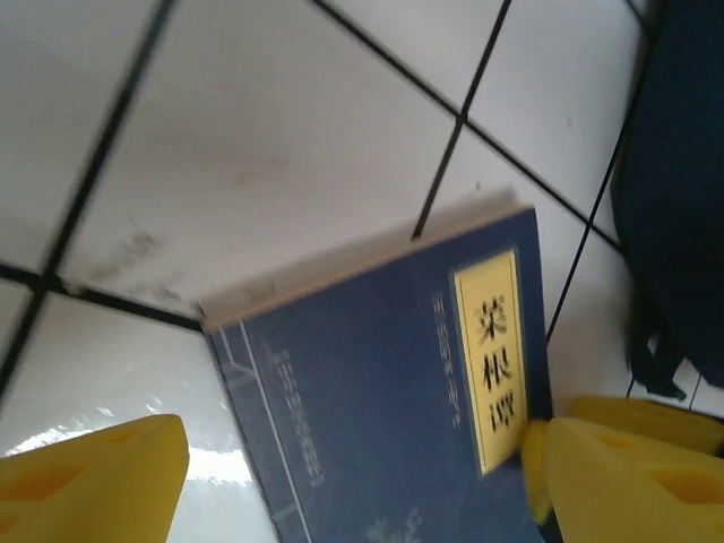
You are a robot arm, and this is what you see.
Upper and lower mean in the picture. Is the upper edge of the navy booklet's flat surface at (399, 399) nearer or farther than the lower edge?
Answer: nearer
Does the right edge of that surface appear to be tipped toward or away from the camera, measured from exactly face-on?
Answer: away from the camera
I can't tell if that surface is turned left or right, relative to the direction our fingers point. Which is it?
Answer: right
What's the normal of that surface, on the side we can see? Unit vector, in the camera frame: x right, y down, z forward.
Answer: (0.52, 0.15, -0.84)
